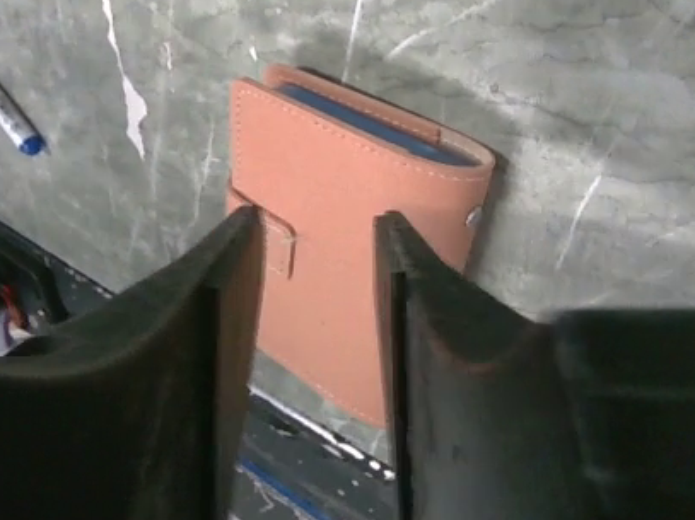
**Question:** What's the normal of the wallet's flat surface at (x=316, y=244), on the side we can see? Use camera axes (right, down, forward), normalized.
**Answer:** x=-0.59, y=0.51, z=-0.62

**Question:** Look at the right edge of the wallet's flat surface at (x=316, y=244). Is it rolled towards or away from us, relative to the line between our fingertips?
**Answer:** Towards.

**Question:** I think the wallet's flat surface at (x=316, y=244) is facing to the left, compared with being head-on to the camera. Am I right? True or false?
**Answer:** True.

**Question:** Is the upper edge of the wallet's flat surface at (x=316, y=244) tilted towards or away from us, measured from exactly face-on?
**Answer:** Towards.

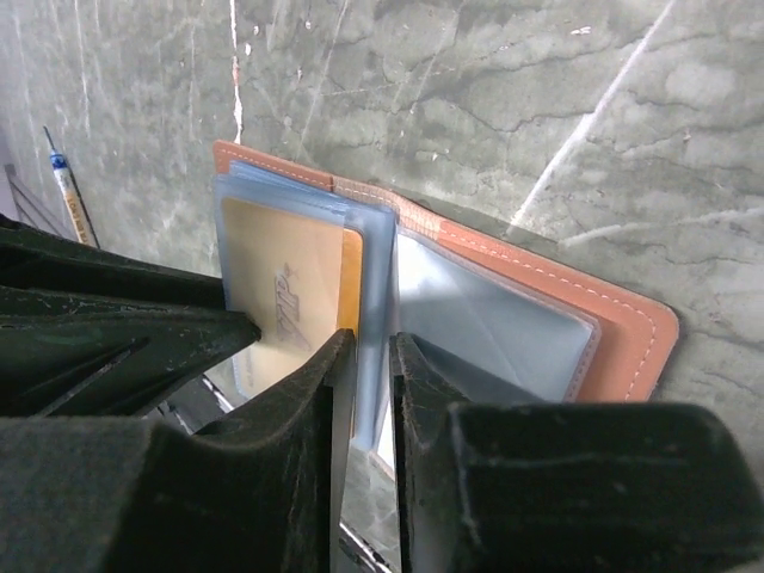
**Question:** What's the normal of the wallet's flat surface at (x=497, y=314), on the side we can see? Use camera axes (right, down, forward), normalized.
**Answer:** x=-0.72, y=0.22, z=-0.66

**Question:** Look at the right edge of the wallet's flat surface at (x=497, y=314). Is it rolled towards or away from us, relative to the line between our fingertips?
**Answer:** Towards.

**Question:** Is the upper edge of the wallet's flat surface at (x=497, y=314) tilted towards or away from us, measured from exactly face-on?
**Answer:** Towards.

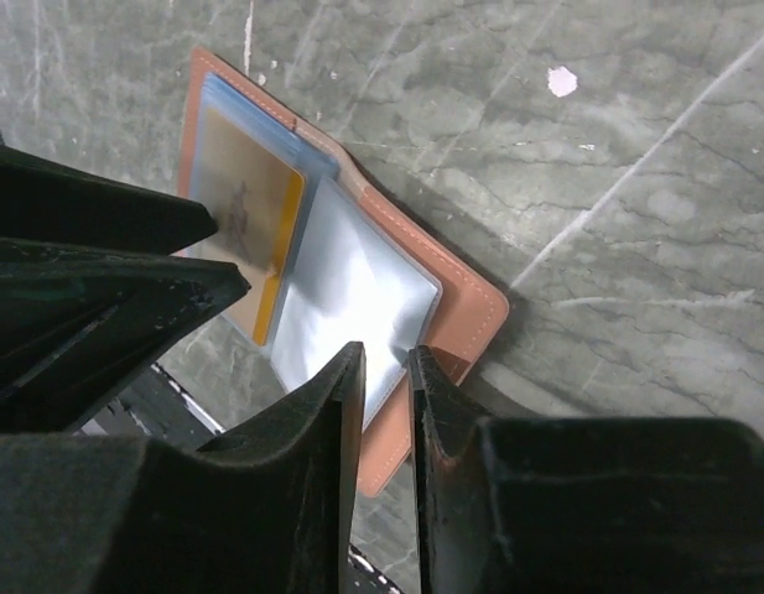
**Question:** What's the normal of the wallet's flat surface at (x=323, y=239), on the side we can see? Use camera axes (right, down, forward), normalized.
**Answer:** x=-0.62, y=0.27, z=-0.74

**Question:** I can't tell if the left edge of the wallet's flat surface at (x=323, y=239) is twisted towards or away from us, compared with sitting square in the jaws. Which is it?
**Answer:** Away.

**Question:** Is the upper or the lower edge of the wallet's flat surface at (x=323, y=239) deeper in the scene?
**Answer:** Lower.

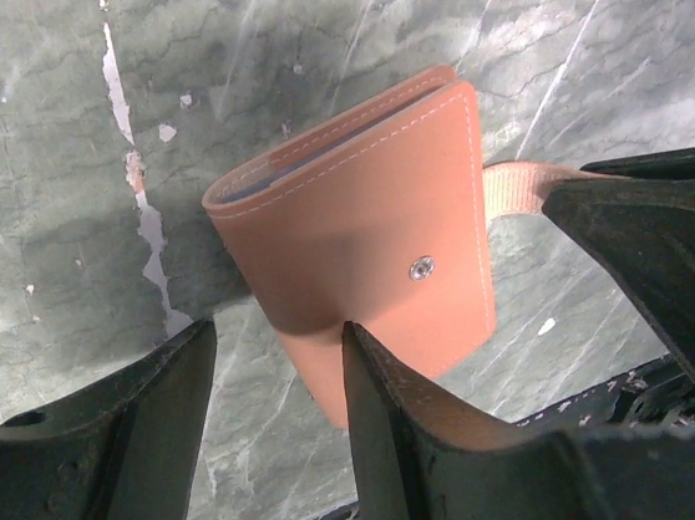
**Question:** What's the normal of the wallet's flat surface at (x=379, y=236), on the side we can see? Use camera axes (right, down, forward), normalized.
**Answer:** x=0.46, y=0.51, z=-0.72

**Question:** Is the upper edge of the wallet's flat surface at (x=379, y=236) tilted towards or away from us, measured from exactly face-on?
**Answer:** Towards.

